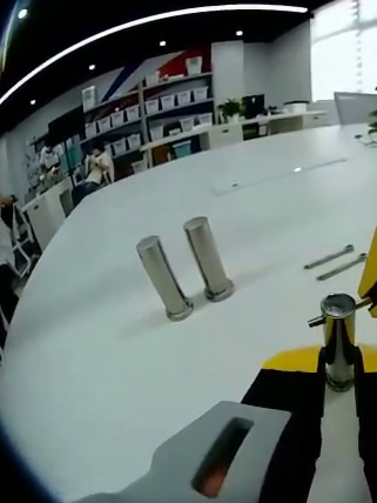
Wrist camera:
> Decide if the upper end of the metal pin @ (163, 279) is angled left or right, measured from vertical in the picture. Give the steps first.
Ends: upper (145, 238); lower (183, 318)
Result: left
